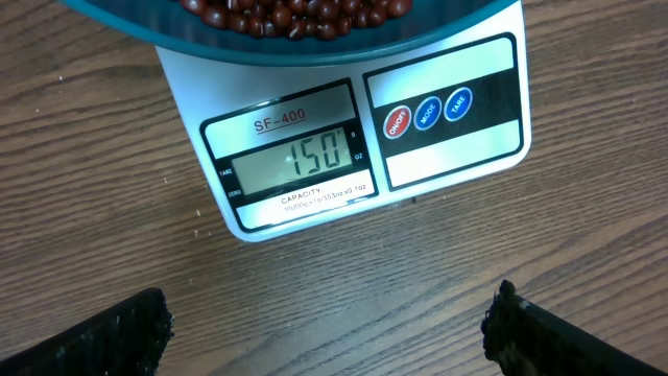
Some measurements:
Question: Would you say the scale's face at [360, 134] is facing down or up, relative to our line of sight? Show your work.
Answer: Normal (right, down, forward): [0.09, 0.33, -0.94]
Result: down

